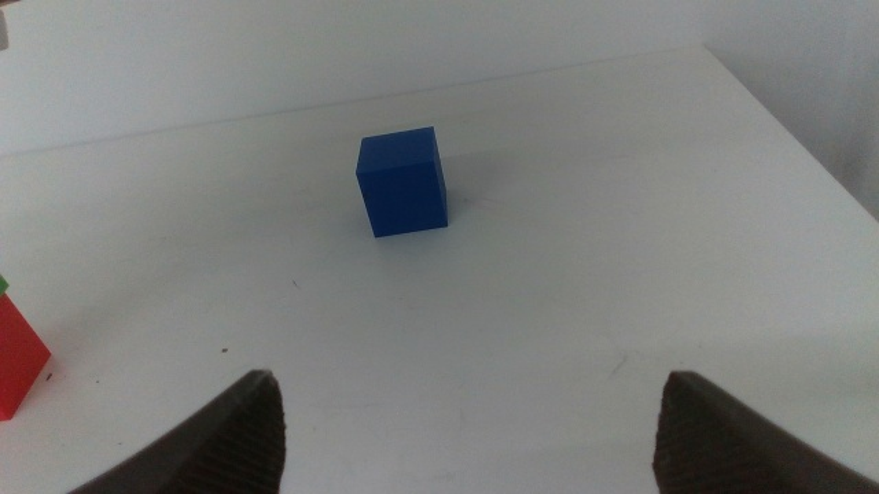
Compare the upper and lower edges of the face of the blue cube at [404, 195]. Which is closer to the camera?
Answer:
the upper edge
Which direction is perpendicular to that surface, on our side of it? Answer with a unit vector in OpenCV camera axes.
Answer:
x=0.04, y=0.63, z=-0.78
